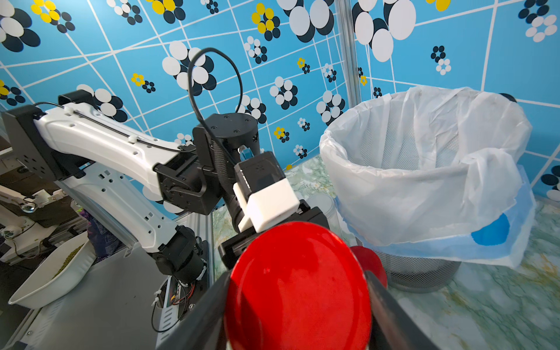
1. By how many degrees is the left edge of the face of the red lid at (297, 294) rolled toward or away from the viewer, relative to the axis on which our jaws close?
3° away.
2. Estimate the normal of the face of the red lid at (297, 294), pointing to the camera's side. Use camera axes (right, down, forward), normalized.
x=-0.10, y=-0.45, z=-0.89
